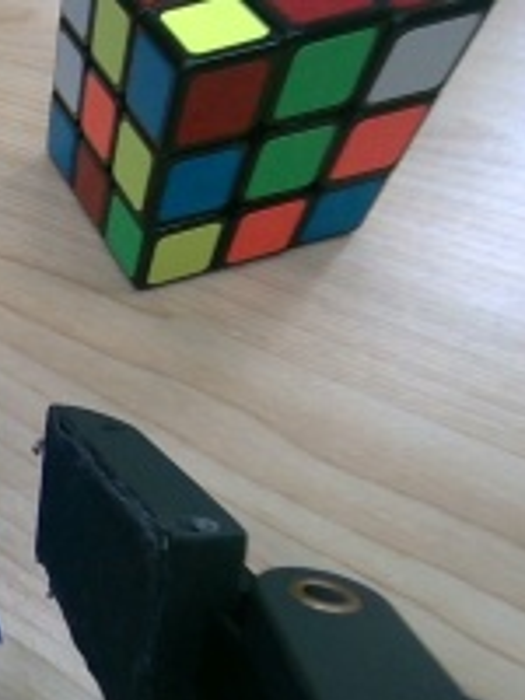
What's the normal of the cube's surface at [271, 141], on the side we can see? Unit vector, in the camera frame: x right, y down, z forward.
[0.48, 0.74, -0.48]
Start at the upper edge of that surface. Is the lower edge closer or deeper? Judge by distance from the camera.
deeper
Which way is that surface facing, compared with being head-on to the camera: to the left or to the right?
right
